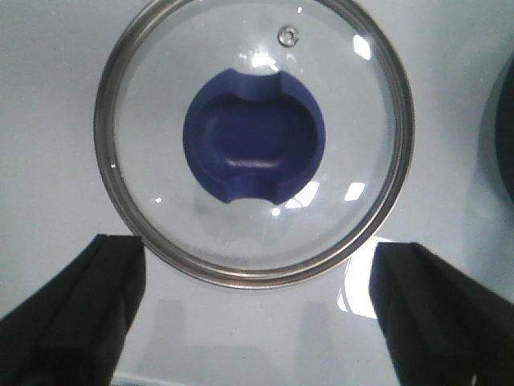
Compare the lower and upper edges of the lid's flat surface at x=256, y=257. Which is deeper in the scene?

the lower edge

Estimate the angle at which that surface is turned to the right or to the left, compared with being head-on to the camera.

to the left by 1 deg

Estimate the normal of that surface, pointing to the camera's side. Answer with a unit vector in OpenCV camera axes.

x=-0.01, y=0.19, z=-0.98

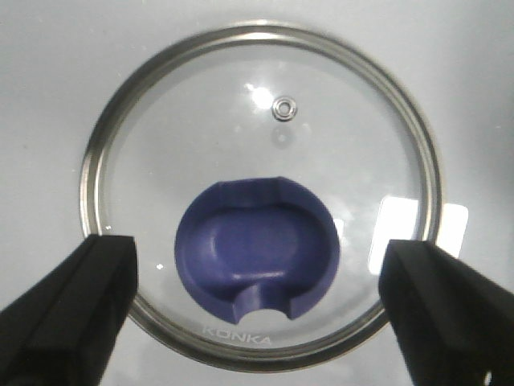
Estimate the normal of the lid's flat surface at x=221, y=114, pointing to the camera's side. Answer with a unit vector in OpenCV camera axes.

x=-0.03, y=0.30, z=-0.95

